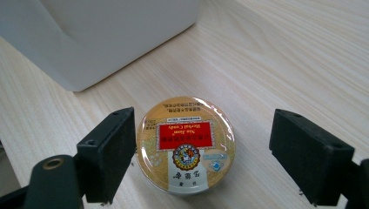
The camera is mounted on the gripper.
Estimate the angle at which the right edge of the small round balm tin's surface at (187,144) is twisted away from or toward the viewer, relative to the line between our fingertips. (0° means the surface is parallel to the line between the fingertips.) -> toward the viewer by 2 deg
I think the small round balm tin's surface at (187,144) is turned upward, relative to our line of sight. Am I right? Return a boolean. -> true
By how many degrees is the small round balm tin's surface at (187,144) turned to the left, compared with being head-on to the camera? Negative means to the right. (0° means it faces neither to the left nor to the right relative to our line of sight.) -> 0
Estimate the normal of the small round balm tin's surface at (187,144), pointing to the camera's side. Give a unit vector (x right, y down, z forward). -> [-0.02, -0.48, -0.88]
